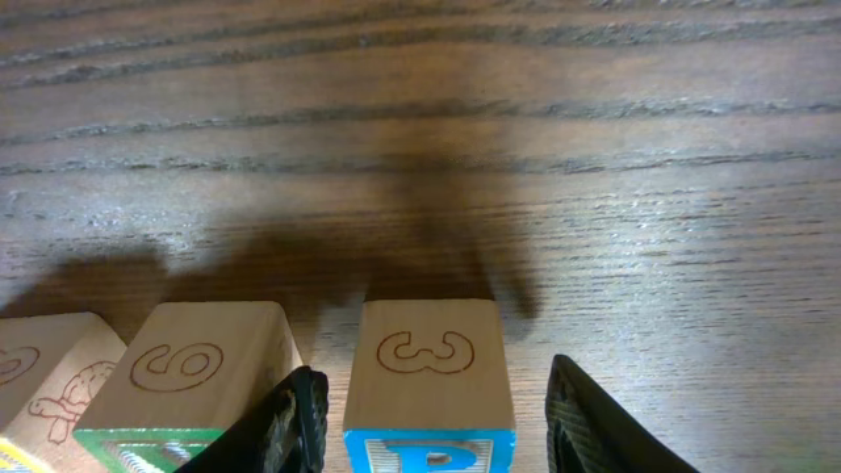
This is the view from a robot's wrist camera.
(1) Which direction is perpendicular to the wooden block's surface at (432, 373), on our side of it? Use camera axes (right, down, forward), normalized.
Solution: [0.00, -0.76, -0.65]
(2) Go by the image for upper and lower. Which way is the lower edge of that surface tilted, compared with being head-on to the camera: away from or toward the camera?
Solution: toward the camera
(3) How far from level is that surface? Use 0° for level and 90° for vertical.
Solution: 87°
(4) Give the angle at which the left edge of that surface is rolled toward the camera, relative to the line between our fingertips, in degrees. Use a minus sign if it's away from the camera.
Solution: 0
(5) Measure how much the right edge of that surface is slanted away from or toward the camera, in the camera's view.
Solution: 1° away from the camera
